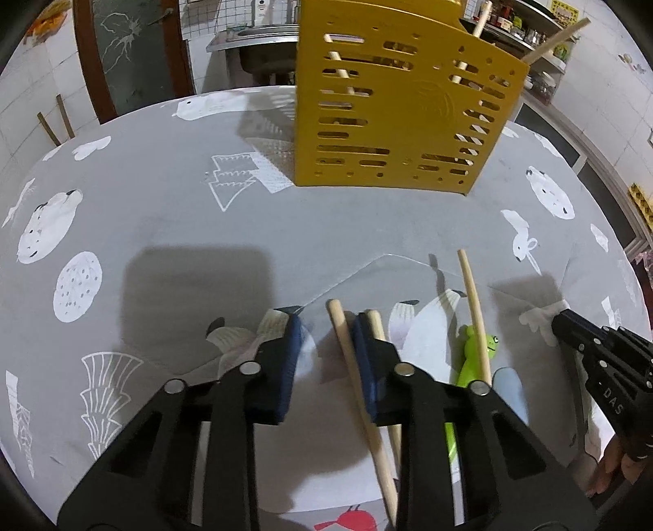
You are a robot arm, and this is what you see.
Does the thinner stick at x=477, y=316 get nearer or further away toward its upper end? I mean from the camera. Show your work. Ends: upper x=460, y=249; lower x=486, y=383
Axis, lower to upper (right, down, forward): x=0.04, y=-0.85, z=0.53
Result: Further away.
